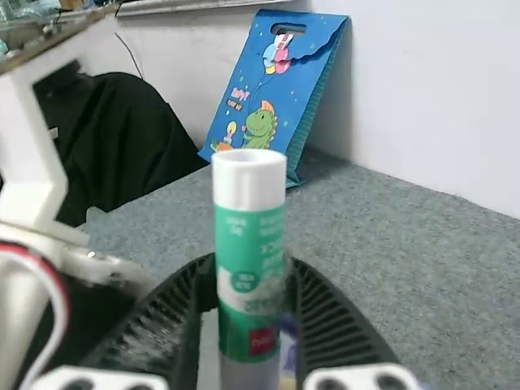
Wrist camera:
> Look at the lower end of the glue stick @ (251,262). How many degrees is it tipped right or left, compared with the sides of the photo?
1 degree left
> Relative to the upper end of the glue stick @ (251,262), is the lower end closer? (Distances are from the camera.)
no
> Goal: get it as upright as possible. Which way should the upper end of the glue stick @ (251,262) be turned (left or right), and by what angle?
turn it 13 degrees left
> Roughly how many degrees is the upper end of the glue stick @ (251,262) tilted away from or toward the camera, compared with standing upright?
7 degrees away from the camera
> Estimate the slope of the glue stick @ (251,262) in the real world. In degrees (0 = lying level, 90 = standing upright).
75 degrees
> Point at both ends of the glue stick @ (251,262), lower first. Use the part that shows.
(247,389) and (254,149)
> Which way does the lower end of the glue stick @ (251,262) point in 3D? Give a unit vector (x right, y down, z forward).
x=-0.03, y=0.91, z=0.41
